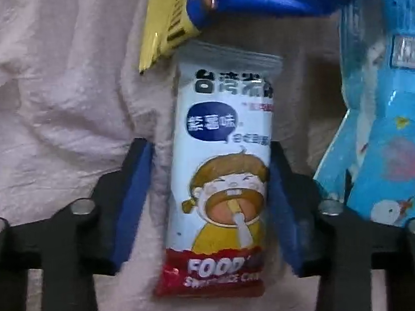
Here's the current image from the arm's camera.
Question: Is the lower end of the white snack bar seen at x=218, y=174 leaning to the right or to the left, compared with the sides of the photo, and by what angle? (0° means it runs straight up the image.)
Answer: To the left by 4 degrees

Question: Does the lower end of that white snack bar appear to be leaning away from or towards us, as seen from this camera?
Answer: Away from us

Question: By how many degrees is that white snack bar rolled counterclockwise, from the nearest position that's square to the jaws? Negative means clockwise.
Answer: -4

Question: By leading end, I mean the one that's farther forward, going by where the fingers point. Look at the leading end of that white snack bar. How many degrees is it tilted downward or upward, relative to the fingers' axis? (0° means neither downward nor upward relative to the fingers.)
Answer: Upward by 66 degrees

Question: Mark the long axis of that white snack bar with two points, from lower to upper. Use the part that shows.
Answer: x=207, y=302 and x=227, y=43

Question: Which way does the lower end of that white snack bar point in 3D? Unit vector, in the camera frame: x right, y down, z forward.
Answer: [-0.07, 0.99, 0.11]

